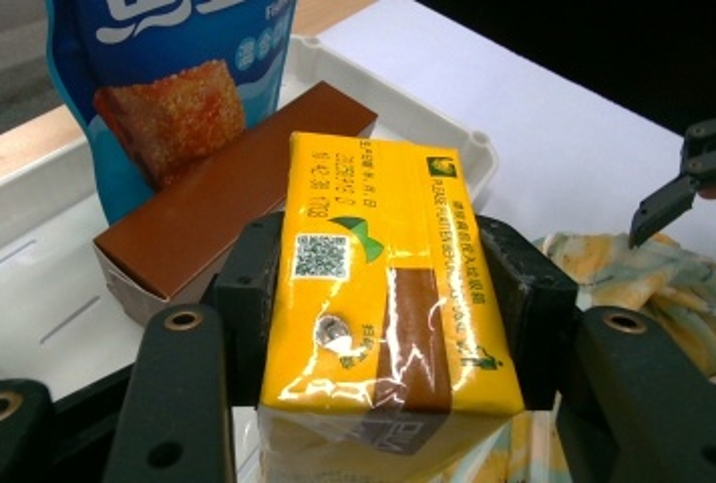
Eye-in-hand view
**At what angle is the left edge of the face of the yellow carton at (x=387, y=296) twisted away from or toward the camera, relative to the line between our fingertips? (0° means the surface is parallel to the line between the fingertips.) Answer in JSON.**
{"direction": "toward", "degrees": 5}

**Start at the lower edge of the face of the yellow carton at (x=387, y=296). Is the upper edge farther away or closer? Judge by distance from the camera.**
Farther away

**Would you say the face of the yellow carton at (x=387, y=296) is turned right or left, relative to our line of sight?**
Right

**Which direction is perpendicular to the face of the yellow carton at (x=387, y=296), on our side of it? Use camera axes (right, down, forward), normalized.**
(0.15, -0.61, -0.78)

